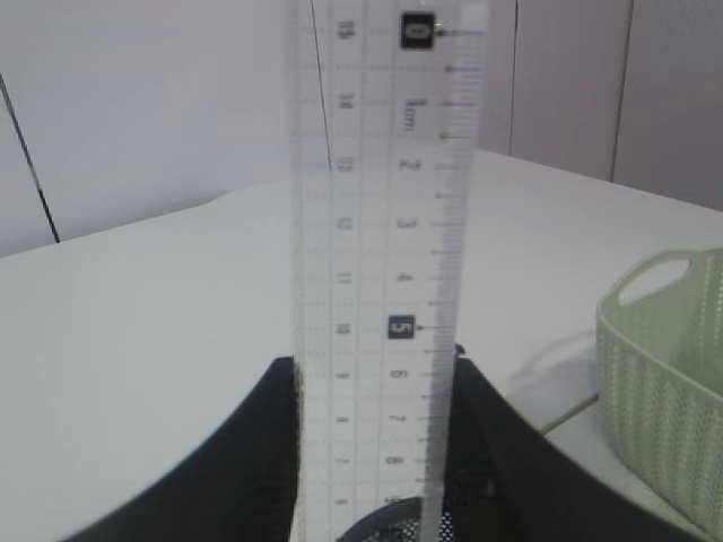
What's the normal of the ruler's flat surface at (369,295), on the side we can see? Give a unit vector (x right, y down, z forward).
[-0.09, 0.41, -0.91]

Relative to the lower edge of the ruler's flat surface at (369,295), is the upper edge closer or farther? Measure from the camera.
closer

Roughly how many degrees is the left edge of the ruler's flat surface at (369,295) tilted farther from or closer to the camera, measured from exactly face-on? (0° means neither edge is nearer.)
farther from the camera by 5°

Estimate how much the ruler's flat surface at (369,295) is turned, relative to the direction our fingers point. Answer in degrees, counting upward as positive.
-1

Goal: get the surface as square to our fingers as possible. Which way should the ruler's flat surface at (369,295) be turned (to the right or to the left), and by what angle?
turn it to the right by 5°

